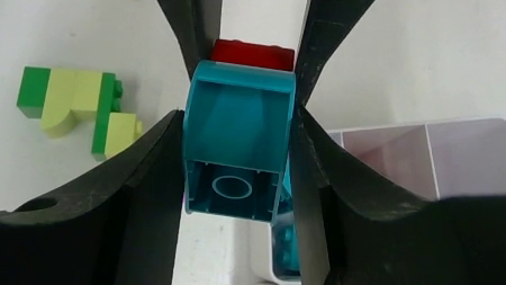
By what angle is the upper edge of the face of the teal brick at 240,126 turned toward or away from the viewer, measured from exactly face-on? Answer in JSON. {"direction": "away", "degrees": 6}
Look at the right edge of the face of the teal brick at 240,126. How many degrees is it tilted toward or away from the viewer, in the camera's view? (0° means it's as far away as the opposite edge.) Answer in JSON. {"direction": "toward", "degrees": 3}
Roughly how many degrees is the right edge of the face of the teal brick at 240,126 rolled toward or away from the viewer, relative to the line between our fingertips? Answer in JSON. {"direction": "none", "degrees": 0}
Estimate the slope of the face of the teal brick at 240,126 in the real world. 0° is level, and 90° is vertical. 15°
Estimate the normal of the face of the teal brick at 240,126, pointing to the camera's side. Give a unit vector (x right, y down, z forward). (-0.02, -0.07, -1.00)
